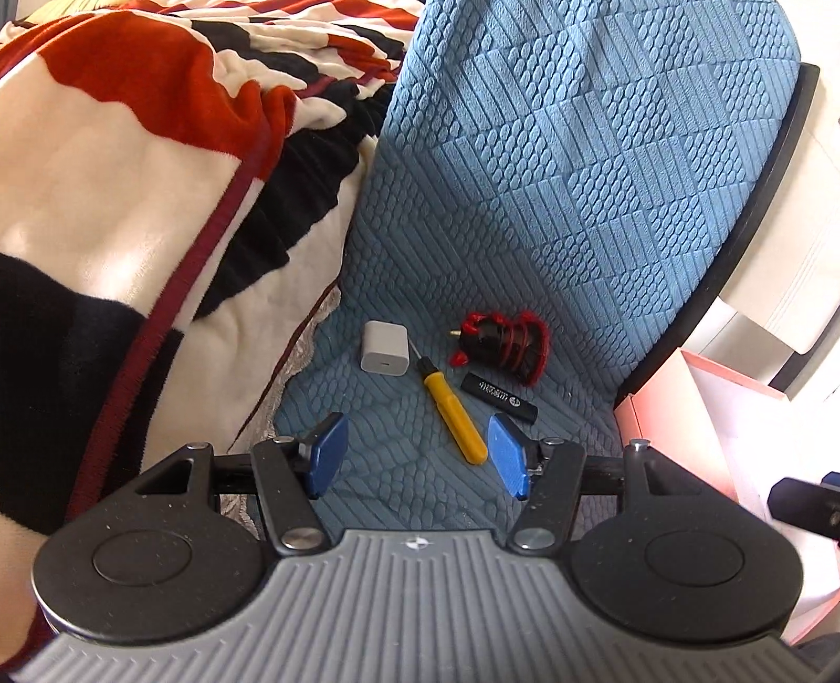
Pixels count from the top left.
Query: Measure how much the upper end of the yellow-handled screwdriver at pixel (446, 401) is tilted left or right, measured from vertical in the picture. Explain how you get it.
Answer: Ends: upper (410, 338); lower (482, 463)
Result: left by 30°
